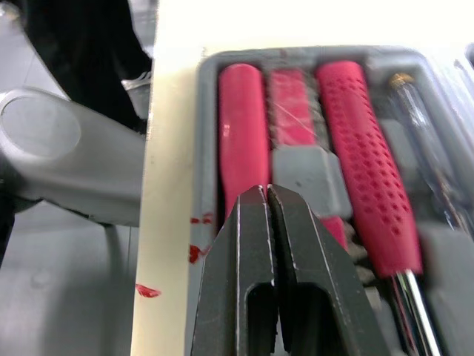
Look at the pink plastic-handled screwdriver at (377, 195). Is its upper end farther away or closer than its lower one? Farther away
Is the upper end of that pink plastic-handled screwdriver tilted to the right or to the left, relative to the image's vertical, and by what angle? To the left by 18°
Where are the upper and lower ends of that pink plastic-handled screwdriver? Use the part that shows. (334, 60) and (427, 355)
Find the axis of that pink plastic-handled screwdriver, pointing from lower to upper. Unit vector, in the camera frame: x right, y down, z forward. [-0.08, -0.90, 0.44]
